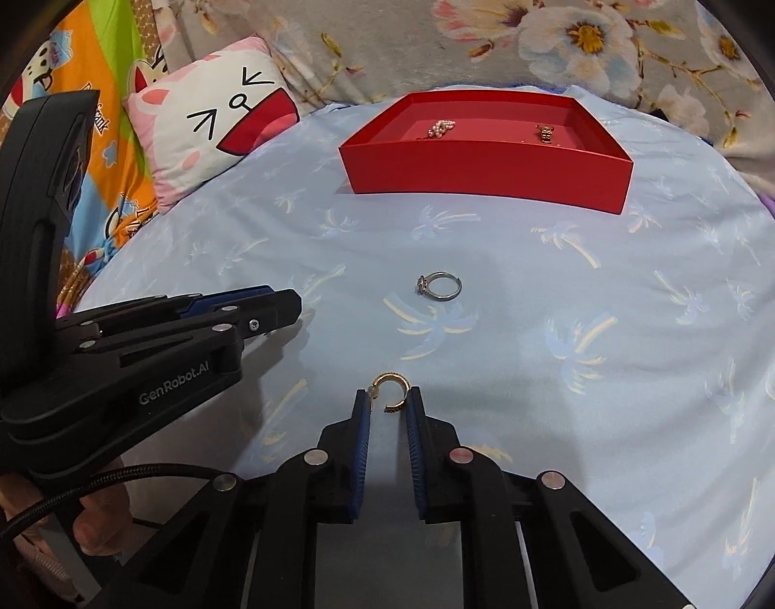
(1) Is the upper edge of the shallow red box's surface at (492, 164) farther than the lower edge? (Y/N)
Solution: N
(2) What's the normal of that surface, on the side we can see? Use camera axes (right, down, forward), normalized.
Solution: x=-0.31, y=0.77, z=-0.56
